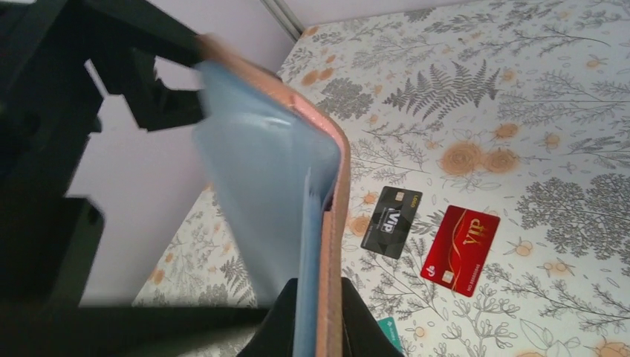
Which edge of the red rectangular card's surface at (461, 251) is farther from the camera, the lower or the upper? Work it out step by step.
Normal (right, down, forward): [-0.55, -0.47, -0.69]
Result: Upper.

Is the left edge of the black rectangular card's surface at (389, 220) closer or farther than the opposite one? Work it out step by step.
Normal (right, down, forward): [-0.56, -0.46, -0.69]
Result: Farther.

